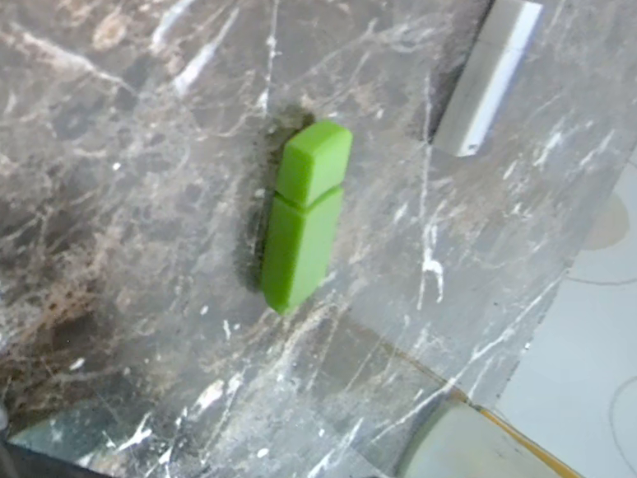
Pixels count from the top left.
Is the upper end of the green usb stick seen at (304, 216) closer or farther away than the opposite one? Closer
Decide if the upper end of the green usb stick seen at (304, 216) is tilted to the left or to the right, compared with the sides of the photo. Right
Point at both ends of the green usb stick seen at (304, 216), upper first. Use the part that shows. (327, 121) and (281, 313)
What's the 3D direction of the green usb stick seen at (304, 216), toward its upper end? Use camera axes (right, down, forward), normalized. x=0.25, y=-0.77, z=-0.59
